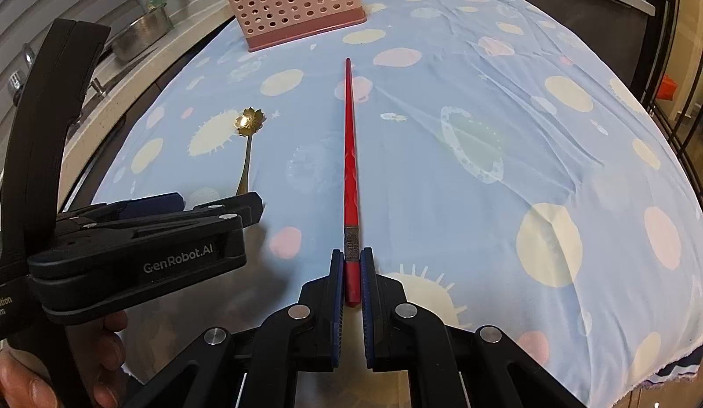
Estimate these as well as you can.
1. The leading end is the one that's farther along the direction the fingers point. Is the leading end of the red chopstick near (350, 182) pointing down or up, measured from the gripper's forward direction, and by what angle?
36 degrees up
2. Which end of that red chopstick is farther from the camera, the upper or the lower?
The upper end
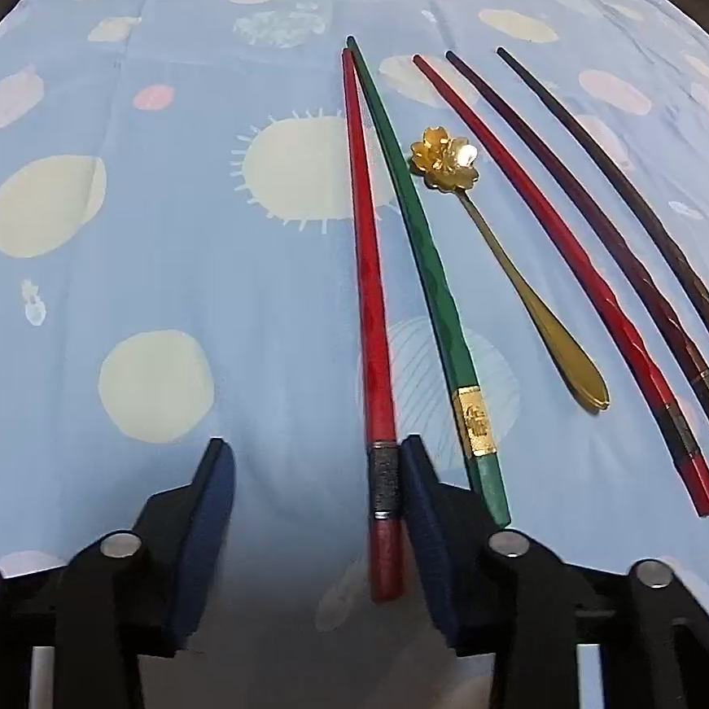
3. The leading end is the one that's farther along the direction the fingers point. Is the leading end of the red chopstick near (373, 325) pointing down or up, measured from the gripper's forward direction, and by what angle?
43 degrees up
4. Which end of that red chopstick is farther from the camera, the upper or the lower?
The upper end
